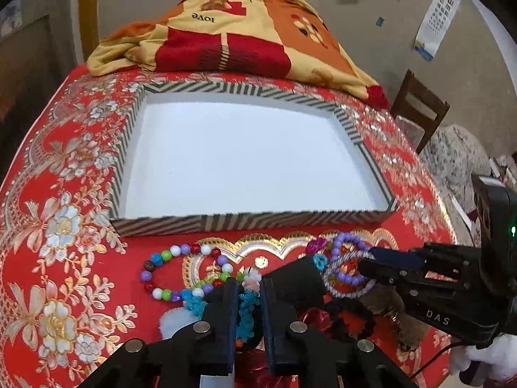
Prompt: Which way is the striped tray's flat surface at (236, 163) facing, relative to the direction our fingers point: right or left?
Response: right

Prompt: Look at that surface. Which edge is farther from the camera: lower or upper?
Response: upper

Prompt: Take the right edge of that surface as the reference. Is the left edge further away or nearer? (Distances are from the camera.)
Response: nearer

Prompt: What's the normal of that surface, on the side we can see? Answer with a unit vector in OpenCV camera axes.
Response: (0.27, -0.56, -0.79)

